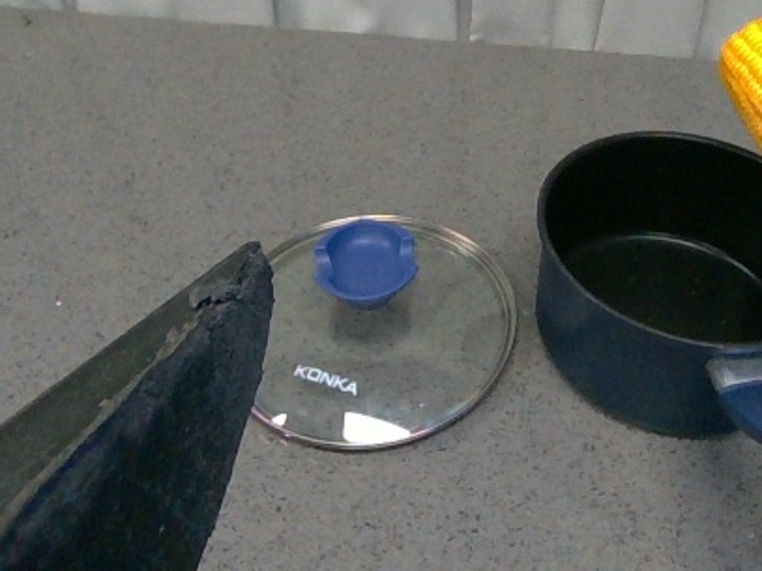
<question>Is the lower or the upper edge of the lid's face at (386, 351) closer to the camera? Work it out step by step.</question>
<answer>Normal (right, down, forward): x=-0.04, y=-0.70, z=-0.71
Result: Lower</answer>
